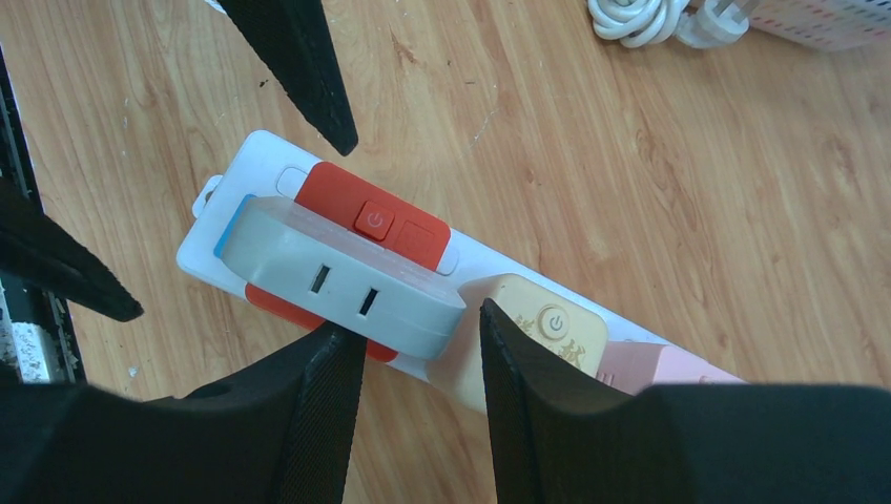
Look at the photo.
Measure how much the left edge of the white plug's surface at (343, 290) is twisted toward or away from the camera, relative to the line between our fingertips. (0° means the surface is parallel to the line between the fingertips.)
Toward by 8°
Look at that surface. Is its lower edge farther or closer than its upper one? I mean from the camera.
Farther
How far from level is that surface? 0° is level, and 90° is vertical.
18°
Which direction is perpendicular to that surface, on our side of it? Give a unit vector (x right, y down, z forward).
x=0.15, y=0.14, z=-0.98
